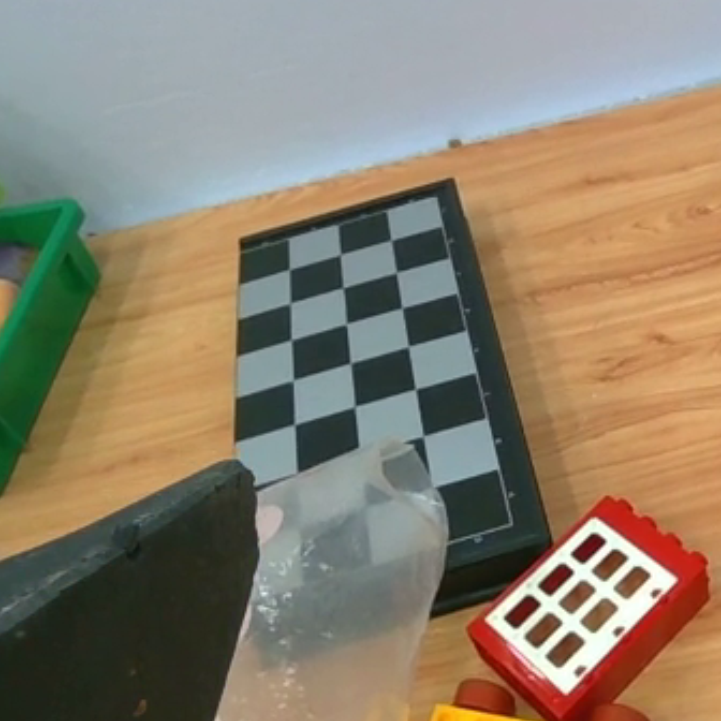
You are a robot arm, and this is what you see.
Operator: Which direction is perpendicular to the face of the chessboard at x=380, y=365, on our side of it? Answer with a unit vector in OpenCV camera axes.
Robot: [-0.32, -0.67, -0.67]
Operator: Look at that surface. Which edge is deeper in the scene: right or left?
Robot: left
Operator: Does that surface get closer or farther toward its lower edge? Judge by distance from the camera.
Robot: closer
